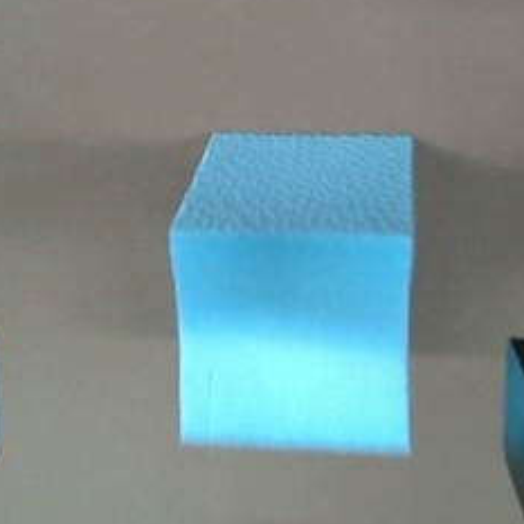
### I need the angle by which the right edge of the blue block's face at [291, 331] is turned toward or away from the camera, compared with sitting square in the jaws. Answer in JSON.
{"direction": "toward", "degrees": 4}

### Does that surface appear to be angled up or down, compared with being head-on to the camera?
Down

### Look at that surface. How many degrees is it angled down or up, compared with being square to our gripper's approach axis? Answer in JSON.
{"direction": "down", "degrees": 6}

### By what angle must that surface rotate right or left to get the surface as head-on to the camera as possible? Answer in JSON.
{"turn": "right", "degrees": 6}

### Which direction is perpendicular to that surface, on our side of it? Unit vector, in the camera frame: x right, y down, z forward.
(-0.12, 0.45, -0.89)

